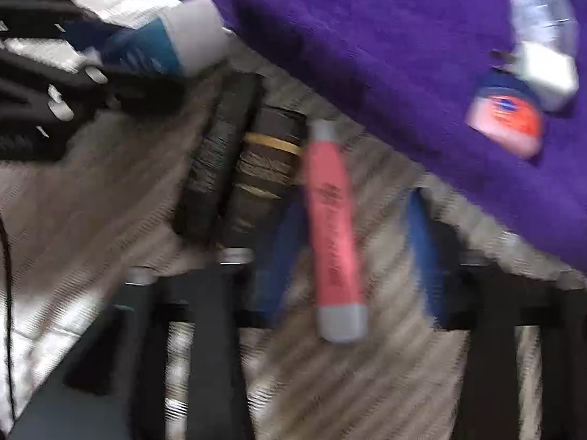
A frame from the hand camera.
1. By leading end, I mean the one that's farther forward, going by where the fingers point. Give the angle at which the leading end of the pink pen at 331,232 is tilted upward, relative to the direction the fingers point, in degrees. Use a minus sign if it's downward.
43
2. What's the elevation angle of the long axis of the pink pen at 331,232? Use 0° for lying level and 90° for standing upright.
2 deg
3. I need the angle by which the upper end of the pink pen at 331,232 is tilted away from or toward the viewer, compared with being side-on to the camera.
Away from the viewer by 13 deg
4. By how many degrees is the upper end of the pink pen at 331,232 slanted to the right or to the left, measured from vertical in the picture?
To the left by 7 deg
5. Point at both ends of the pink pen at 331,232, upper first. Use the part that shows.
320,120 and 346,342
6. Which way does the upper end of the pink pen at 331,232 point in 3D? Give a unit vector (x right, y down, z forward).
(-0.06, -0.97, 0.24)
